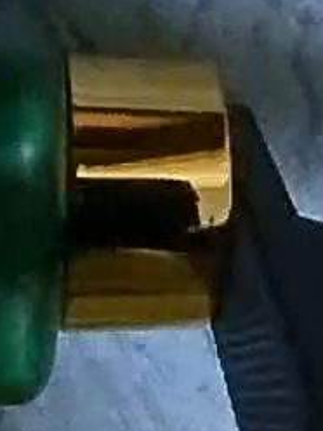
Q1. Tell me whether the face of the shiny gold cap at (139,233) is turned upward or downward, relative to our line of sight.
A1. Down.

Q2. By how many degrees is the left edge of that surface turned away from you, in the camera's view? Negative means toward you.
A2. -5

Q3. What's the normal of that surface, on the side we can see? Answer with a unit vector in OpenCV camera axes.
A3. x=0.10, y=0.27, z=-0.96

